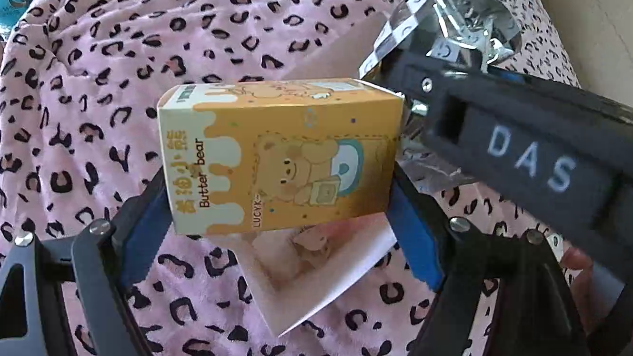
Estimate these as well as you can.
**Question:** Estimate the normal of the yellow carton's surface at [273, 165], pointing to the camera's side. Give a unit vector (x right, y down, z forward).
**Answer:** [0.29, 0.44, -0.85]

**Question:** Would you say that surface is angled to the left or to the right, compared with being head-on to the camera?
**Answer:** Right

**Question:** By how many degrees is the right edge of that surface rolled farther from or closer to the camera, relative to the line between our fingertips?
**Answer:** 9 degrees farther

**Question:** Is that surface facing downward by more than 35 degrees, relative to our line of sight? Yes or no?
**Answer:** No

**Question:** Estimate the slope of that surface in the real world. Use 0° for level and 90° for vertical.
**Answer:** 39 degrees

